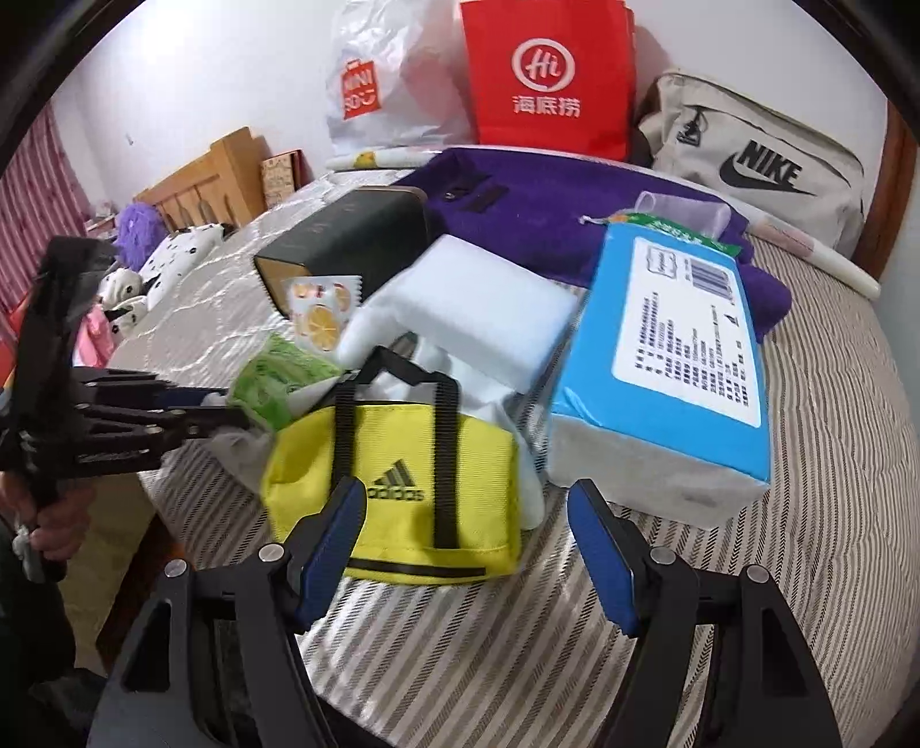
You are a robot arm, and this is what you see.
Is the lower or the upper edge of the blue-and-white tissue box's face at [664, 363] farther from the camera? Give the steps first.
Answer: Normal (right, down, forward): x=-0.12, y=-0.64, z=-0.76
Result: the upper edge
